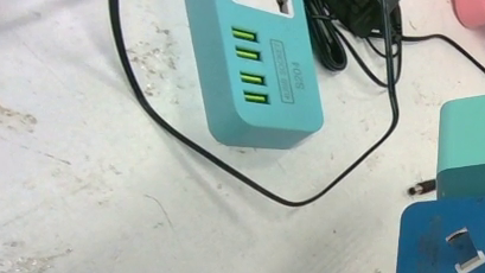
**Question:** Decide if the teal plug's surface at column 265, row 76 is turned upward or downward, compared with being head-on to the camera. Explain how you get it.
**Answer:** Normal (right, down, forward): (0.40, -0.31, -0.86)
Result: up

